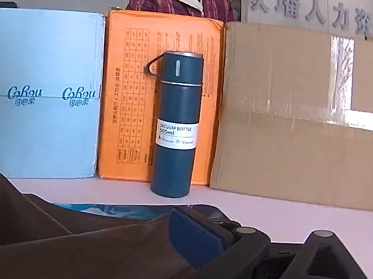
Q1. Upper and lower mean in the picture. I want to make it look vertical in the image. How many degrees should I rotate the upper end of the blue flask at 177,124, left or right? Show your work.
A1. Ends: upper 180,51; lower 171,197
Result: turn it 4° left

